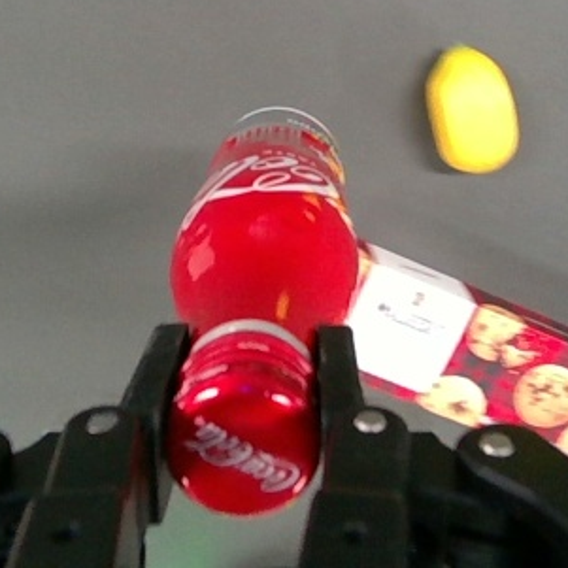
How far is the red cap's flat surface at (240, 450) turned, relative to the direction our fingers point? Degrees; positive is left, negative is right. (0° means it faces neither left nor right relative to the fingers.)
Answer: -8
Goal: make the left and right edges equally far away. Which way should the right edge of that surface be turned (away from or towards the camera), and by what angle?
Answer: Turn it 5° towards the camera.
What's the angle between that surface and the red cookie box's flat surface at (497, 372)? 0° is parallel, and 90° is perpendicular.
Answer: 5°.
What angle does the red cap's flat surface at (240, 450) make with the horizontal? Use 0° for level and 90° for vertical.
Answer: 4°.
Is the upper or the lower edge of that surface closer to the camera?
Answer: Upper.
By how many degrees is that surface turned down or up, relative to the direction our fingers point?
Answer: 2° down.
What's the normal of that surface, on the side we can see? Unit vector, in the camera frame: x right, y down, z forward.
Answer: (0.12, 0.37, -0.92)
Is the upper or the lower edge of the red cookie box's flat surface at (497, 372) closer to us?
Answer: Upper.
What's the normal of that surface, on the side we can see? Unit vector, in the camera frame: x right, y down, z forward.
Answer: (0.04, 0.38, -0.92)
